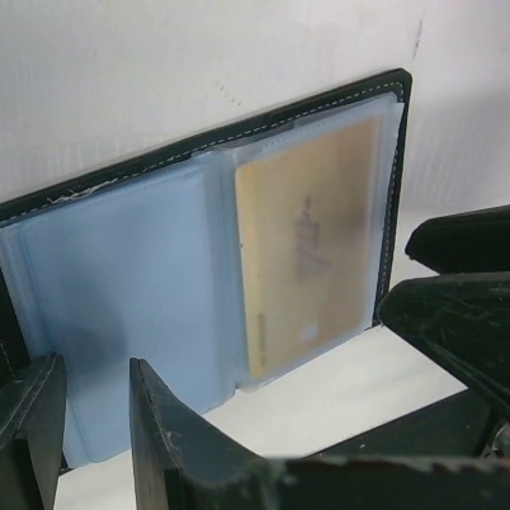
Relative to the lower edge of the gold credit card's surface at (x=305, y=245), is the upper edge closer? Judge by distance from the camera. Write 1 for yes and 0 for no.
1
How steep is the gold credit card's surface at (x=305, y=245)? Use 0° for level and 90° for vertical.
2 deg.
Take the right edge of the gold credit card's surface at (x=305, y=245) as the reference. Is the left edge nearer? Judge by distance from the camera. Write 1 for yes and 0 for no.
1
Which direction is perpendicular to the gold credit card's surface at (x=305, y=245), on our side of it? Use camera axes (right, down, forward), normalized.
[0.62, 0.34, -0.71]
